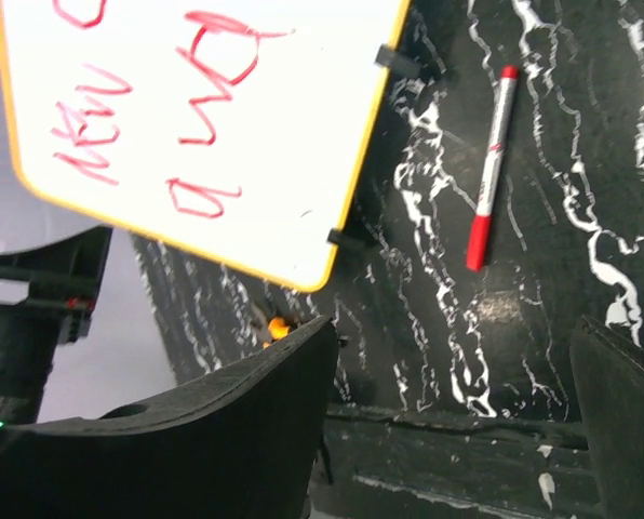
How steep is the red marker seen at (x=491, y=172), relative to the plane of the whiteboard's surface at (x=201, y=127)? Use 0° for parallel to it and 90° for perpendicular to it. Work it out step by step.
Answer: Ends: upper (x=510, y=65); lower (x=473, y=270)
Axis, lower to upper (right, down, forward): x=0.07, y=-0.94, z=-0.32
Other normal: x=-0.32, y=0.49, z=-0.81
Result: 13 degrees
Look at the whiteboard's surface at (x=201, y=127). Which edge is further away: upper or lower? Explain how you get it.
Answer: Normal (right, down, forward): x=-0.32, y=0.49, z=-0.81
Result: lower
